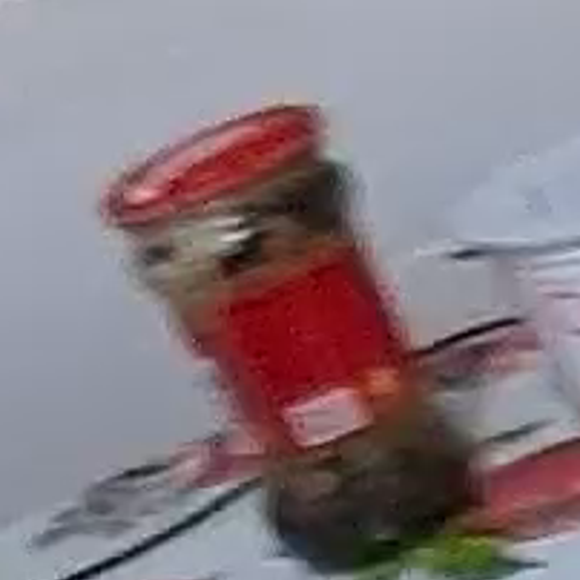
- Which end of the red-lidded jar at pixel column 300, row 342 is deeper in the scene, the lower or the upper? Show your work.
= Ends: upper column 193, row 134; lower column 406, row 553
Axis, lower to upper (right, down, forward): (-0.42, -0.87, -0.26)
Result: lower
